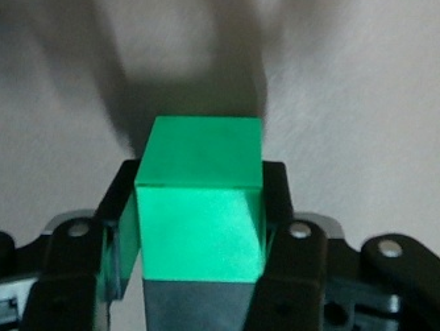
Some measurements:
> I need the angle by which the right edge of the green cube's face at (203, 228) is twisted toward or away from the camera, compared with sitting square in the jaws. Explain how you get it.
Normal (right, down, forward): [-0.07, 0.52, -0.85]
Line between the fingertips: [1.00, -0.01, -0.03]
Result: 3° toward the camera.
